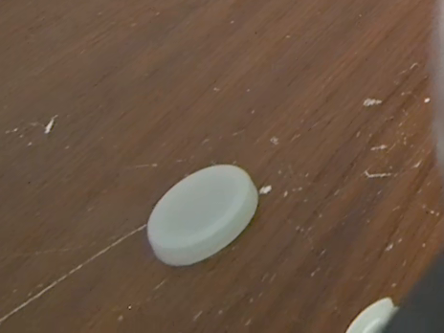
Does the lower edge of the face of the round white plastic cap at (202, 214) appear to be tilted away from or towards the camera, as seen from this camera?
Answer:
Towards the camera.
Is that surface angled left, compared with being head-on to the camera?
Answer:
Yes.
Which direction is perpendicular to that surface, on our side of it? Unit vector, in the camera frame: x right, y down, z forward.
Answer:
x=-0.36, y=-0.67, z=-0.65
